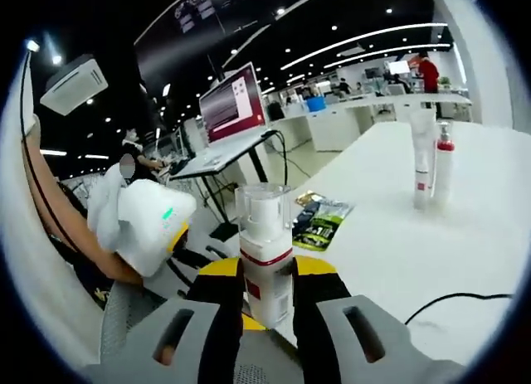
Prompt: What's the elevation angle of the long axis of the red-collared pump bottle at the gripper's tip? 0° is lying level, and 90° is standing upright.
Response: 69°.

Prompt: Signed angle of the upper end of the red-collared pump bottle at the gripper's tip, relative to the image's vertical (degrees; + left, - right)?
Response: 3

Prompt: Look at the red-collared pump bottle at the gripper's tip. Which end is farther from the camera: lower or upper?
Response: Lower.

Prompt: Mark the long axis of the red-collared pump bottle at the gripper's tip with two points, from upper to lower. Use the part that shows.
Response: <263, 183> and <271, 328>

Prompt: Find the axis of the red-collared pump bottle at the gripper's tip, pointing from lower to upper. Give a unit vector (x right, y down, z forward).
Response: [-0.05, -0.98, -0.21]

